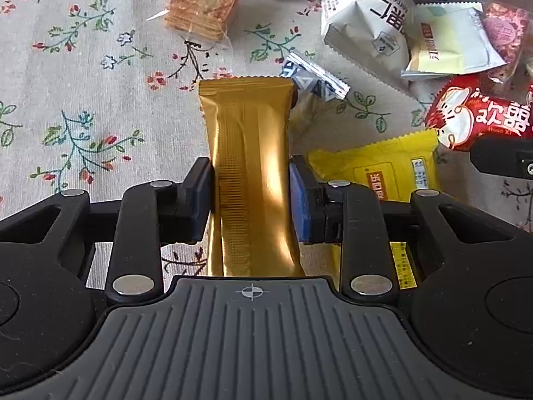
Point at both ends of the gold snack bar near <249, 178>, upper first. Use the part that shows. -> <242, 76> and <256, 279>
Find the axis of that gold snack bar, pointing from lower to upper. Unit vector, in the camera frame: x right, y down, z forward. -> (-0.08, -0.96, 0.28)
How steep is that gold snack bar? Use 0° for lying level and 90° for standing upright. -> 0 degrees
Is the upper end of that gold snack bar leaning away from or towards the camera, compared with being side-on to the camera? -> away from the camera
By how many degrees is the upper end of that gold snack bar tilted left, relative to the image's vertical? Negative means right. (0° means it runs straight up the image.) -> 4
